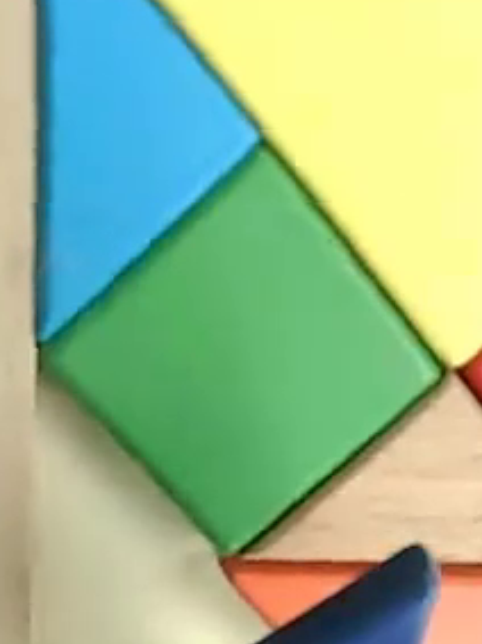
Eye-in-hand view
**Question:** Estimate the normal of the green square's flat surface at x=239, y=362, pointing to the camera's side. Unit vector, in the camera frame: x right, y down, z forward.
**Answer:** [0.20, 0.13, -0.97]

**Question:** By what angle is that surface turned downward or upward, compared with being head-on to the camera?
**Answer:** 10 degrees downward

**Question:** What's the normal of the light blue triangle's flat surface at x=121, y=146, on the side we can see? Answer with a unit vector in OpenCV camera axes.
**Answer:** [0.18, 0.14, -0.97]

